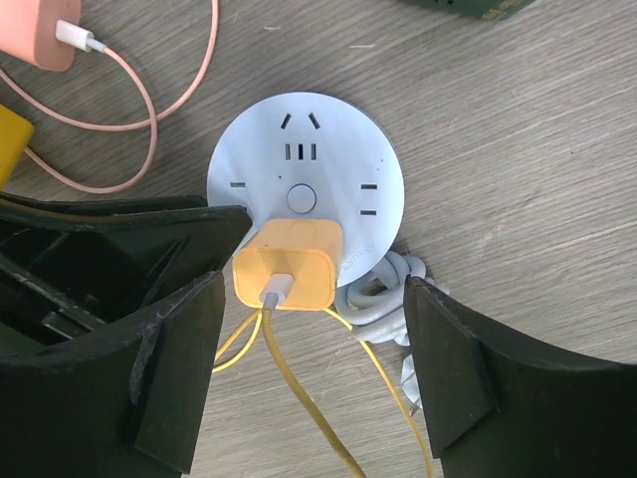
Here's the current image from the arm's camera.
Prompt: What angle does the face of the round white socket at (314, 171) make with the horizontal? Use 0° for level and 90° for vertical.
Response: 3°

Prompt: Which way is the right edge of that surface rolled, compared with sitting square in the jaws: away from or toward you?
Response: Toward

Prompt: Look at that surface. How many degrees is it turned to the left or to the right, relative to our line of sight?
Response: 10° left

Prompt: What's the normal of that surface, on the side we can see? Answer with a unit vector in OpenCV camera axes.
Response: x=-0.17, y=0.28, z=-0.95

